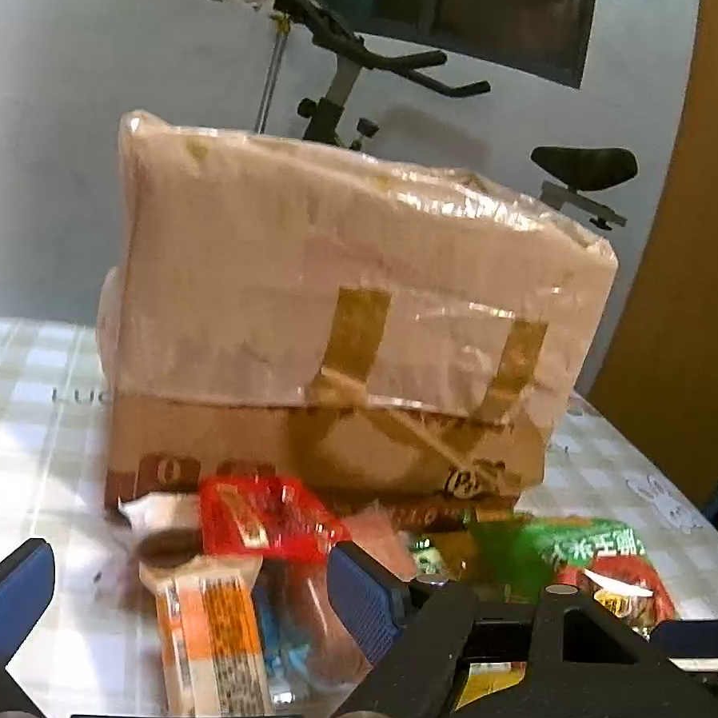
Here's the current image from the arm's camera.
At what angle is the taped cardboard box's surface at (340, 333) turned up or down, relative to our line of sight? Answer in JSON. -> {"direction": "down", "degrees": 27}
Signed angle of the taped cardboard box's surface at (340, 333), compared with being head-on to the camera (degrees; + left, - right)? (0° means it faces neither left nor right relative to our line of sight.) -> -18
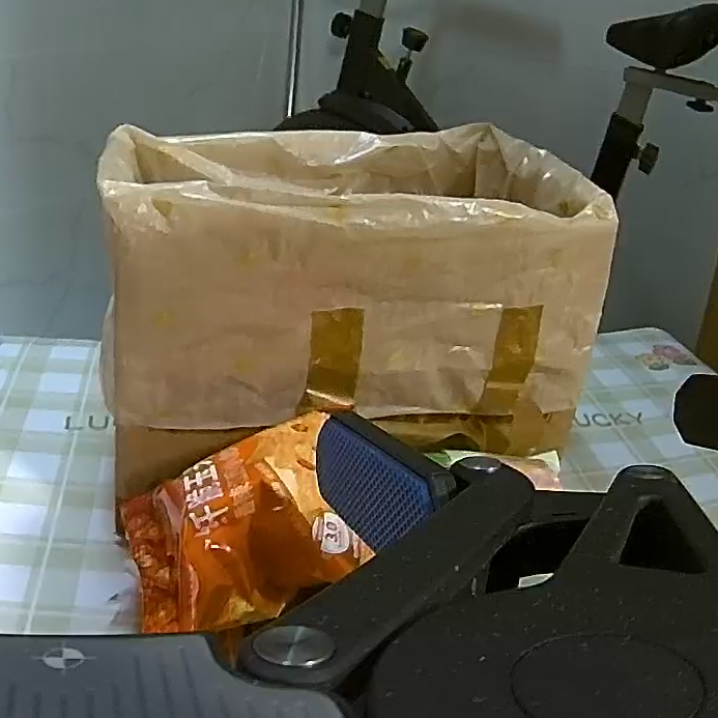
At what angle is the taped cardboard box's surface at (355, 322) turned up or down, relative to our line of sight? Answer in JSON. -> {"direction": "down", "degrees": 28}
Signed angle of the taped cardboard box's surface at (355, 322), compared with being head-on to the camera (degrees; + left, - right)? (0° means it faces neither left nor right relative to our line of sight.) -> -14
